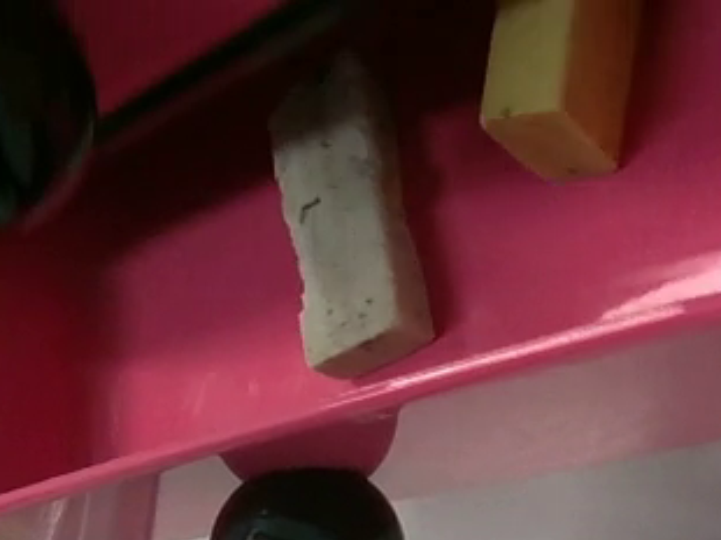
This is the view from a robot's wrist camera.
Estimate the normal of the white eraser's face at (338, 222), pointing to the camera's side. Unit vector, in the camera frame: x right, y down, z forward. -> x=-0.52, y=-0.25, z=-0.82
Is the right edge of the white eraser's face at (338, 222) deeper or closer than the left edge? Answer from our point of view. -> Closer.
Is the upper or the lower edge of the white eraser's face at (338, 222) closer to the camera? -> Lower.
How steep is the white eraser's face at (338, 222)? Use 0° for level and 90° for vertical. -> 7 degrees.
